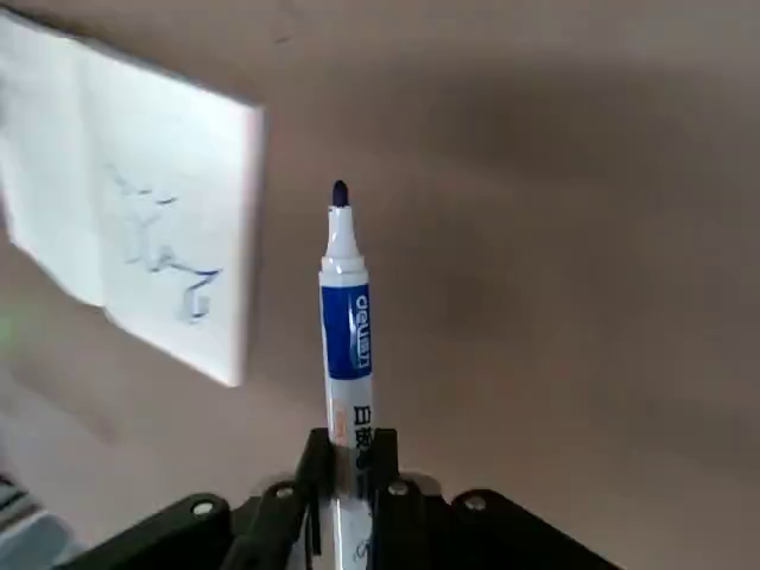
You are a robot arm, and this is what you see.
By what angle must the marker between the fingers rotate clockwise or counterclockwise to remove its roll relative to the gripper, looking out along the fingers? turn it CW by 1°
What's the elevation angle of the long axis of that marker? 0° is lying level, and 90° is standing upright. 12°
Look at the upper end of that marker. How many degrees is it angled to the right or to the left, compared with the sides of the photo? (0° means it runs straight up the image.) left by 2°
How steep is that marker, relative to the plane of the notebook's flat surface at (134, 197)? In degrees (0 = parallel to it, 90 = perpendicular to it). 12°
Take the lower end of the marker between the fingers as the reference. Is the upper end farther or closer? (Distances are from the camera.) closer
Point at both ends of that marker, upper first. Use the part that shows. (340, 181) and (356, 569)
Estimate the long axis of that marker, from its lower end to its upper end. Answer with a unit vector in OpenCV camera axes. [-0.03, -0.98, -0.17]
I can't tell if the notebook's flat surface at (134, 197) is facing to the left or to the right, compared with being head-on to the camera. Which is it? left
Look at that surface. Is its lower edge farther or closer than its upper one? farther
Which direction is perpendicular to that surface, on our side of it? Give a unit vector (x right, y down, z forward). [-0.45, 0.37, -0.81]
